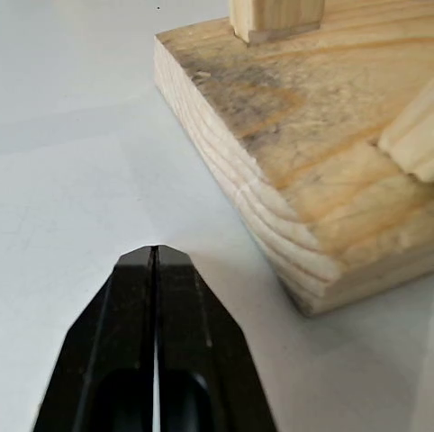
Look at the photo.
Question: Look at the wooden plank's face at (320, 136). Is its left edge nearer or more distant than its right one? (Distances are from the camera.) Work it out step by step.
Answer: Normal (right, down, forward): (0.08, -0.60, -0.79)
Result: Nearer

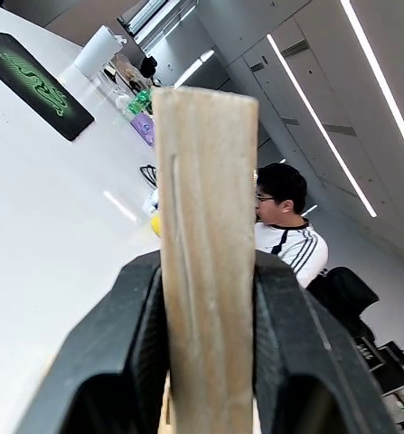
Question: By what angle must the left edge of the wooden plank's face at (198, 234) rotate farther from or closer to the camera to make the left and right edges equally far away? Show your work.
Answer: Normal (right, down, forward): (0.00, 0.07, -1.00)
Result: 0°

